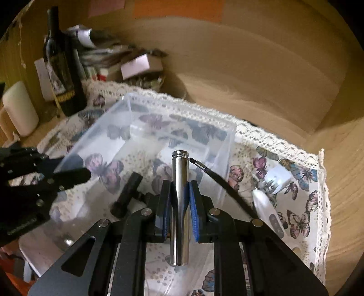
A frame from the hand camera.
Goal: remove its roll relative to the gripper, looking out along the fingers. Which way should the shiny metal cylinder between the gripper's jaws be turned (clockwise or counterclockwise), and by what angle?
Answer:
Turn it 1° counterclockwise
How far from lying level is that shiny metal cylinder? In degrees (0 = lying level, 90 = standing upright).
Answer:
10°
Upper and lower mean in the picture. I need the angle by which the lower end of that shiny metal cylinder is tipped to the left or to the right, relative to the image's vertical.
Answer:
1° to the left
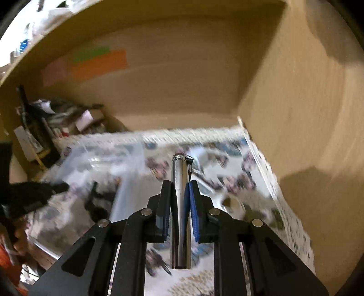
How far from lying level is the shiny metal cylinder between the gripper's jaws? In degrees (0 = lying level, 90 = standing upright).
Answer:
14°
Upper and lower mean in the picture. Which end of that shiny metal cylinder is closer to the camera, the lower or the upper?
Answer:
The lower end
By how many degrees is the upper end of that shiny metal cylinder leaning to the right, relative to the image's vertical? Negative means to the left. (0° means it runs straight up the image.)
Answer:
1
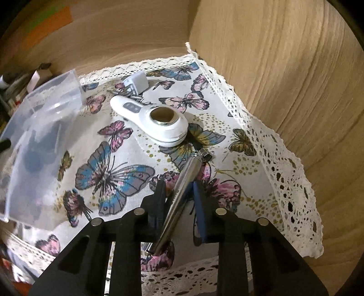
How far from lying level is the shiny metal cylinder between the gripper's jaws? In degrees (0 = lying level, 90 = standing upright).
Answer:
2°
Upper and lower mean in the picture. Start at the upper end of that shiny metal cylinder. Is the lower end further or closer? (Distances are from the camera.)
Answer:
Closer
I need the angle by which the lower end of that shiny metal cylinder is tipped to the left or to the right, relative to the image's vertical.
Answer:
21° to the left
